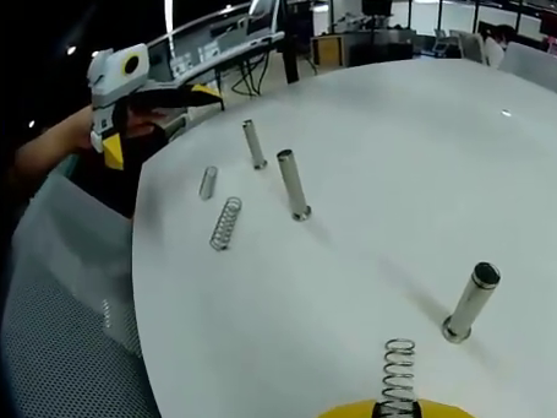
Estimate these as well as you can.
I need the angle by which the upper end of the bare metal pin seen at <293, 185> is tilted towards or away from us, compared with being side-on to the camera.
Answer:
towards us by 32°
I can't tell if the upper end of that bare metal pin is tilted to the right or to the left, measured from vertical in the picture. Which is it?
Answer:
to the left
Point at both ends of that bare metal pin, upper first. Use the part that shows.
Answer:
<283, 150> and <303, 220>
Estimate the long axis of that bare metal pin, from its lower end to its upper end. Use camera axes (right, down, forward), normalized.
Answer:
(-0.31, -0.76, -0.57)
